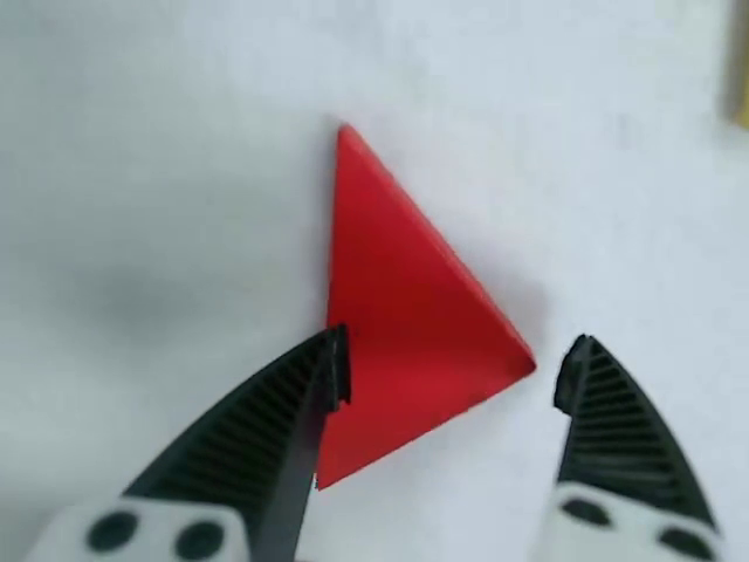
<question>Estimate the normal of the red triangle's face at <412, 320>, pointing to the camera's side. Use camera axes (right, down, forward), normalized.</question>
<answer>[-0.12, 0.42, -0.90]</answer>
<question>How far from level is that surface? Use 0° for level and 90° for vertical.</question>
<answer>5 degrees</answer>
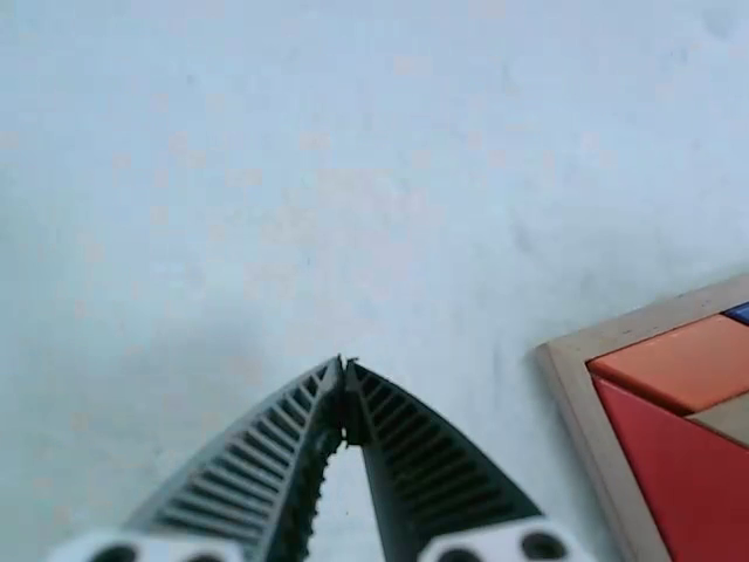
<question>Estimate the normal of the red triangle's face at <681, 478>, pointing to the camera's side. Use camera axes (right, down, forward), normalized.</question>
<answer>[0.06, -0.29, -0.95]</answer>
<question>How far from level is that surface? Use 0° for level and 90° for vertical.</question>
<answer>1 degree</answer>
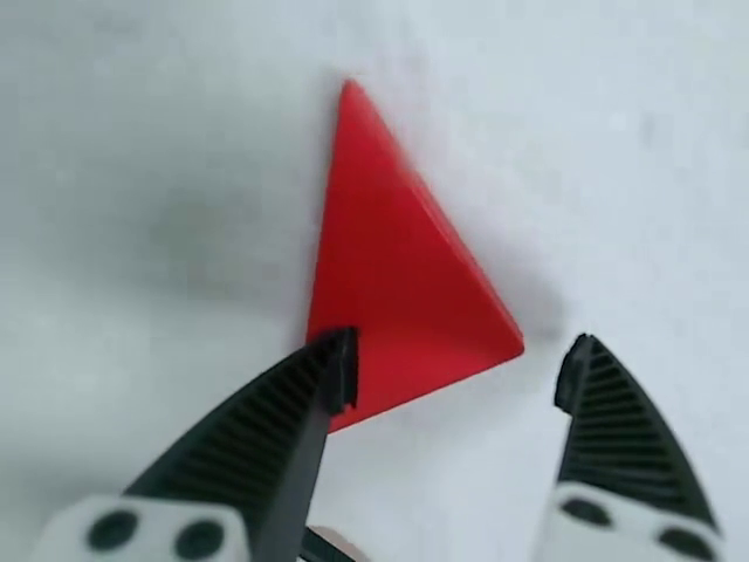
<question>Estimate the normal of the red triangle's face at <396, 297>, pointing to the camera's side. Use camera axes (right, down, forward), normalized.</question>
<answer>[-0.14, 0.52, -0.85]</answer>
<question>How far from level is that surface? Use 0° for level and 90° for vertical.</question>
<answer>3 degrees</answer>
